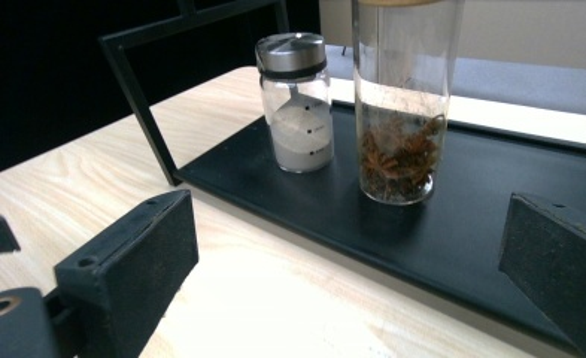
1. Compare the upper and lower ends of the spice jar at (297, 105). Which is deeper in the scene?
Lower
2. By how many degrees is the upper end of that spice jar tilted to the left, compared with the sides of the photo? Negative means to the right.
8
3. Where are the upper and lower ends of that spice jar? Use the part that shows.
(287, 33) and (306, 171)
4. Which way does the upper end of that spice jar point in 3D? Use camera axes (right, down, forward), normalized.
x=-0.14, y=-0.81, z=-0.57
